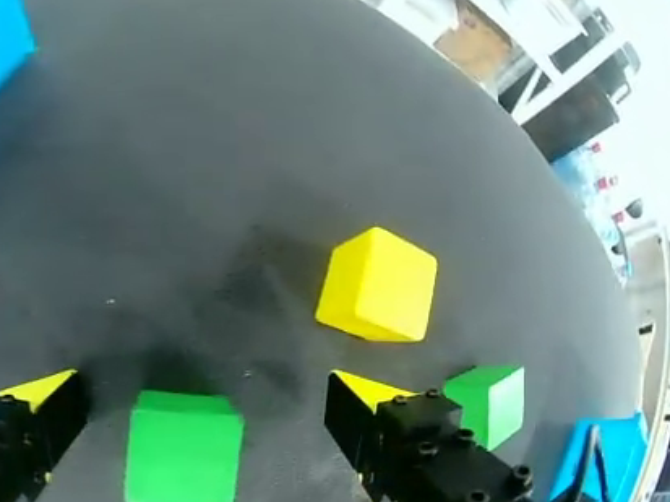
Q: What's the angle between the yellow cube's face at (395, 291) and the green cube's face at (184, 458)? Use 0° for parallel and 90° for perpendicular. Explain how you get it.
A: Normal (right, down, forward): [0.45, -0.15, -0.88]
Other normal: [0.45, -0.28, -0.85]
Result: 8 degrees
